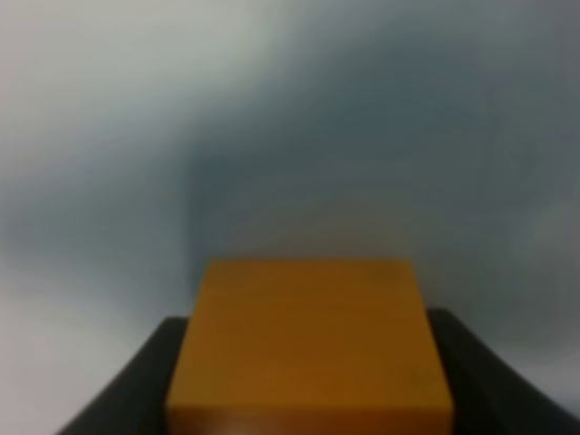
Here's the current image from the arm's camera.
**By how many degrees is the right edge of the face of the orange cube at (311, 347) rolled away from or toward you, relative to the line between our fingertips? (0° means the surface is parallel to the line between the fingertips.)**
3° toward me

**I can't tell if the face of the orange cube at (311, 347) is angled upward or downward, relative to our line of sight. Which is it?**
upward

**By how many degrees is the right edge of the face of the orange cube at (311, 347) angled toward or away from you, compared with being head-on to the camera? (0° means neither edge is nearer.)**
0°

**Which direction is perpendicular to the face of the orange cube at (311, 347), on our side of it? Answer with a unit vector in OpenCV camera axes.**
(-0.02, -0.83, -0.56)

